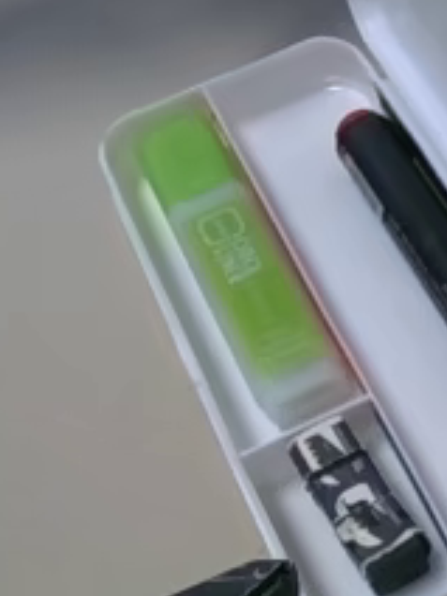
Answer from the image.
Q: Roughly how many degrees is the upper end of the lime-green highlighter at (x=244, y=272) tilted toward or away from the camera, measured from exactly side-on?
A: away by 46 deg
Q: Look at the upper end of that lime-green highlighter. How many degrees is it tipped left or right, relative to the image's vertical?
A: left by 27 deg
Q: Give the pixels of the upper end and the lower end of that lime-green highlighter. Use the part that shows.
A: (x=165, y=116) and (x=316, y=416)
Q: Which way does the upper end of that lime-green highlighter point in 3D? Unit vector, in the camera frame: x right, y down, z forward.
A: (-0.30, -0.65, 0.70)
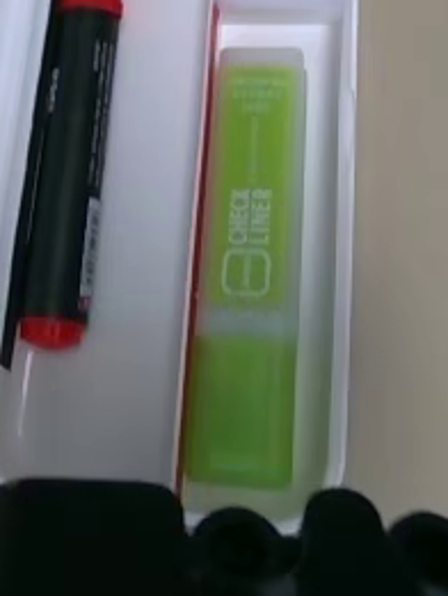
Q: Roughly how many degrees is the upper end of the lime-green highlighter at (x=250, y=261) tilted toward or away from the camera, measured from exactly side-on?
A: away by 13 deg
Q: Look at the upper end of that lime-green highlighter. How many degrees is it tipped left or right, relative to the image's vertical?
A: right by 2 deg
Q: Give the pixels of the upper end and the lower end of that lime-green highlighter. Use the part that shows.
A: (x=255, y=47) and (x=243, y=487)
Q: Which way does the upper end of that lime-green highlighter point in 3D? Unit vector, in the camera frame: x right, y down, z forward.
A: (0.04, -0.98, 0.17)
